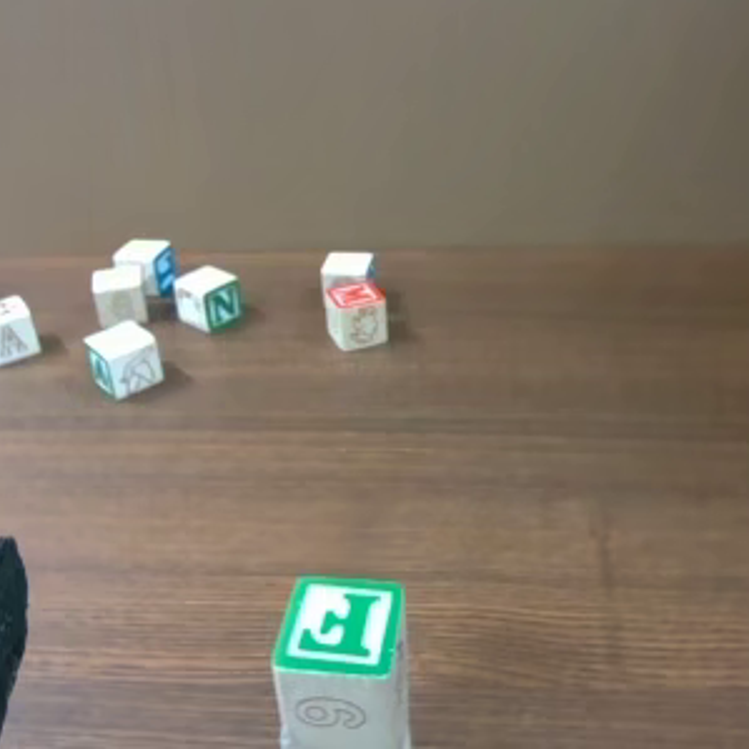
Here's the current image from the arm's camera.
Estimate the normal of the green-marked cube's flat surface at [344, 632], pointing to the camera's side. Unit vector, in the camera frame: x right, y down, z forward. [-0.03, -0.83, -0.56]
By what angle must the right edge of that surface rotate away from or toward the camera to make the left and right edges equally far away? turn it away from the camera by 4 degrees
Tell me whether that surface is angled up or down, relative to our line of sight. up
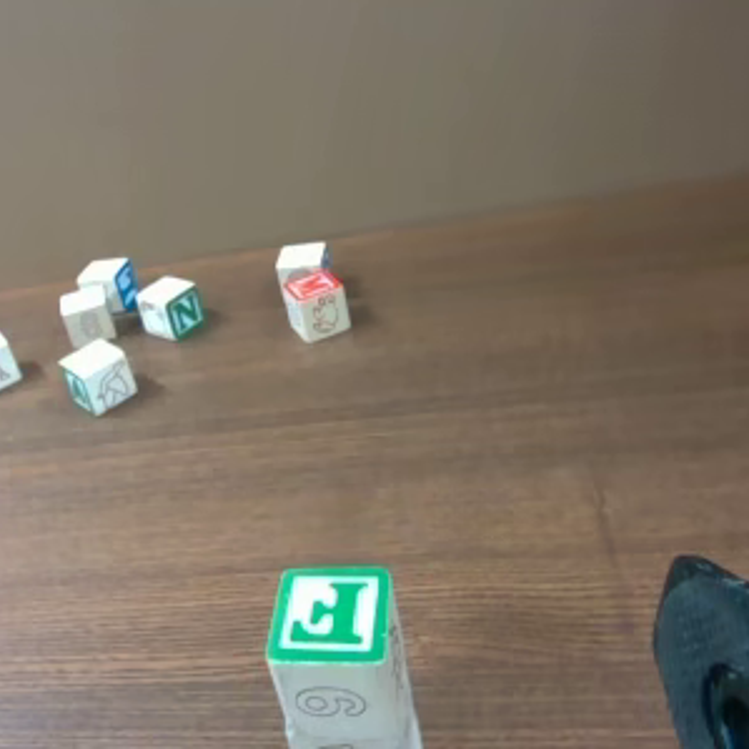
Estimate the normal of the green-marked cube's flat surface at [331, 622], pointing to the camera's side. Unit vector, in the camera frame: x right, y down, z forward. [-0.11, -0.81, -0.57]
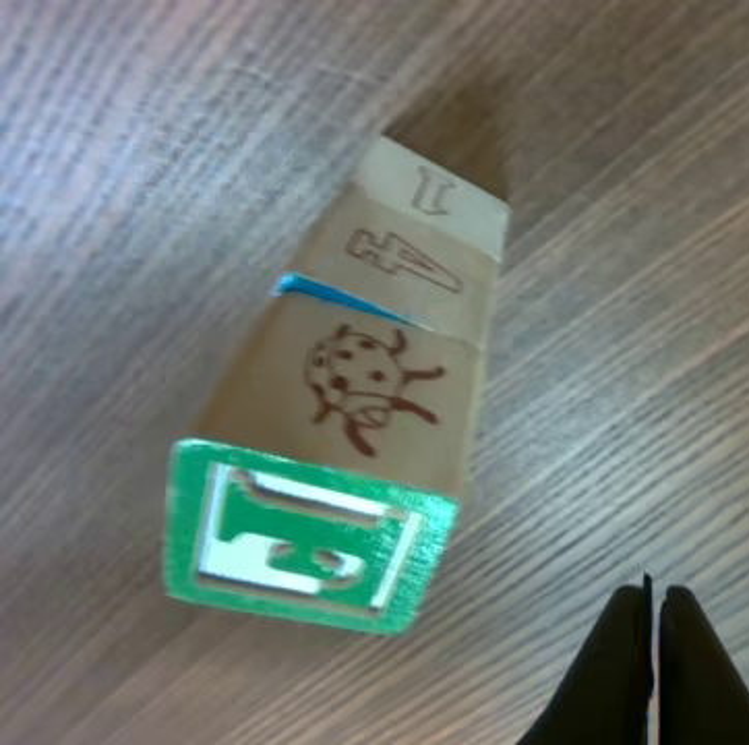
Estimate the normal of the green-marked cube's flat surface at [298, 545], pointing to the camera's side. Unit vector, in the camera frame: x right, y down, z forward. [-0.22, 0.60, -0.77]
